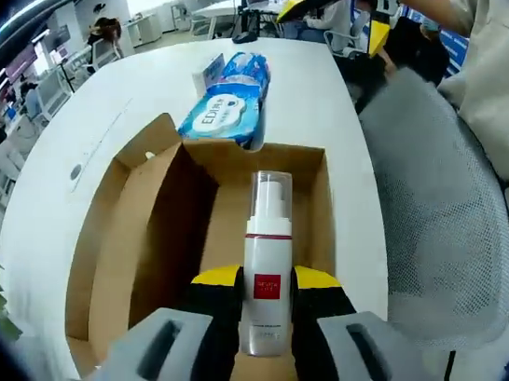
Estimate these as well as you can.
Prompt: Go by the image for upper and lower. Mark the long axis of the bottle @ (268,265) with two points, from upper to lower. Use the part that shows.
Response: (272,172) and (263,356)

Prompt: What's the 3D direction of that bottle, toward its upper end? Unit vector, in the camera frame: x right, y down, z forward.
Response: [0.07, -0.95, 0.31]

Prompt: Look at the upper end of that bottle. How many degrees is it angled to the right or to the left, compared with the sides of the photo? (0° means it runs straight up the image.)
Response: Right by 3 degrees.

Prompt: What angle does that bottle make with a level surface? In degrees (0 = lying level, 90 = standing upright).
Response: 11 degrees.

